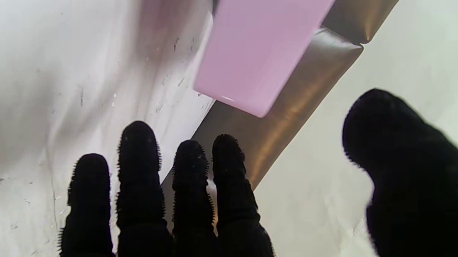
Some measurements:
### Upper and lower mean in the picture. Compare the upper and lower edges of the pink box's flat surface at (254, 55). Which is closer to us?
upper

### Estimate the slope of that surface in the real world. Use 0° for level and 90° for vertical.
71 degrees

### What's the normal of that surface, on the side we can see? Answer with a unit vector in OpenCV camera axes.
[-0.07, 0.46, -0.88]

